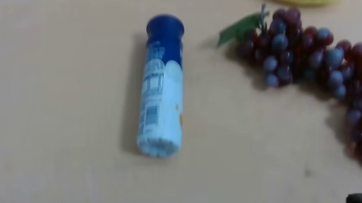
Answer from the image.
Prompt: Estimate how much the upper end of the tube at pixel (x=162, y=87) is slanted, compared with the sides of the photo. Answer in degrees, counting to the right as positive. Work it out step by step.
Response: Ends: upper (x=168, y=14); lower (x=156, y=157)
Result: 5

